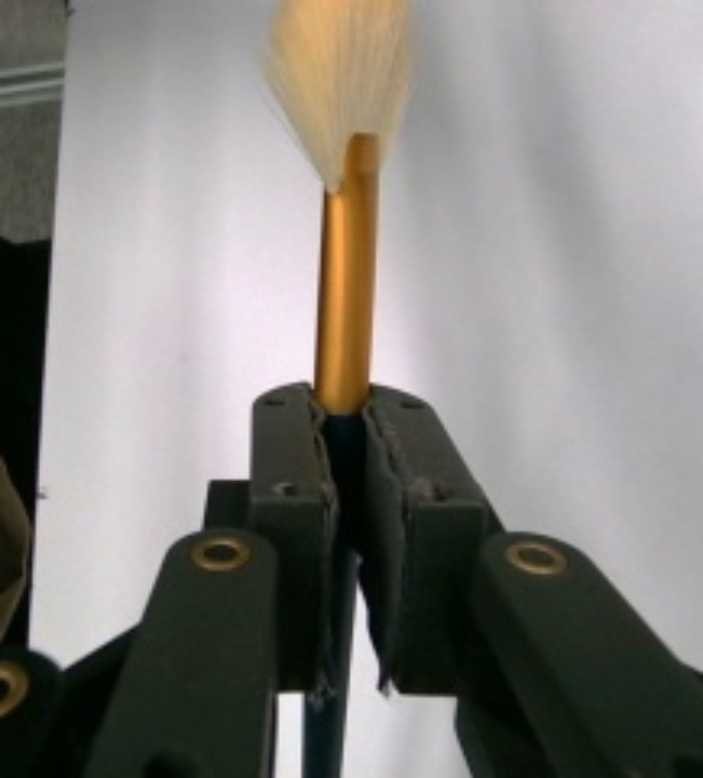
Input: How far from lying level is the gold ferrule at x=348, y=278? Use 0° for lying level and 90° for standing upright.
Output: 33 deg
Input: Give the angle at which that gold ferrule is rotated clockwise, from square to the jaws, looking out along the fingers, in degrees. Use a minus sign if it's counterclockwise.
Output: 2
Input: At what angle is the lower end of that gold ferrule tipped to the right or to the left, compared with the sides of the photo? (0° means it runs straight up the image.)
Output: 3 deg to the left
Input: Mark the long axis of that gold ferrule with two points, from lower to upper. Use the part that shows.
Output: x=340, y=413 and x=356, y=134
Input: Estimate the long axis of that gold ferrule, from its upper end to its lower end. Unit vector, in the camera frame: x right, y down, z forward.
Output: (-0.06, 0.99, 0.16)
